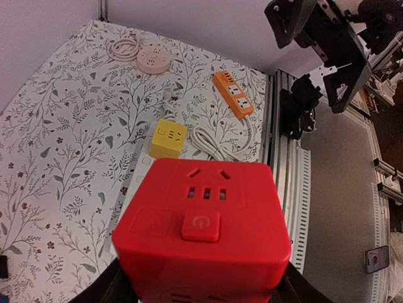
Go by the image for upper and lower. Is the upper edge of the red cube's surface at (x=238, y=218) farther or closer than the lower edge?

farther

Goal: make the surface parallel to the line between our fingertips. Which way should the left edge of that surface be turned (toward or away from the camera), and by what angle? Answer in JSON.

{"turn": "none", "degrees": 0}

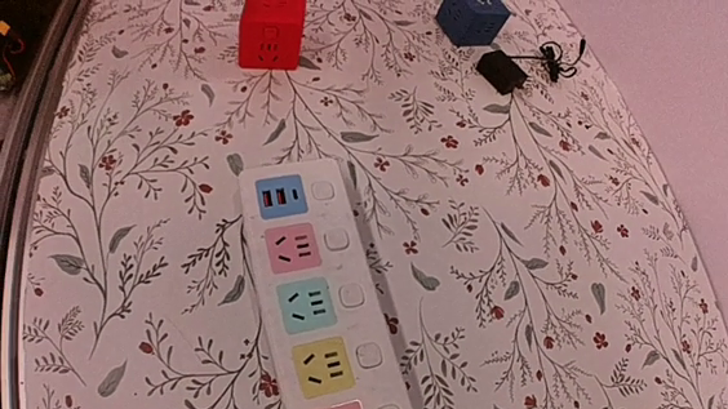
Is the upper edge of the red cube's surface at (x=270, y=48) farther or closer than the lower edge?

closer

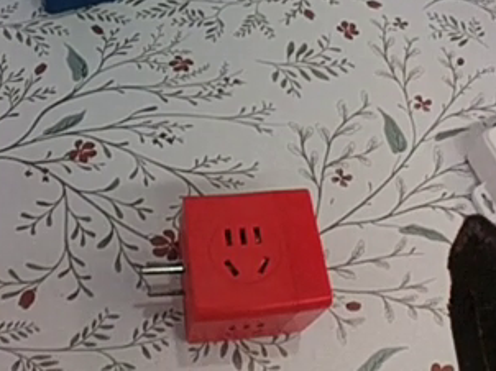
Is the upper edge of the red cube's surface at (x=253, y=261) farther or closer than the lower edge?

farther

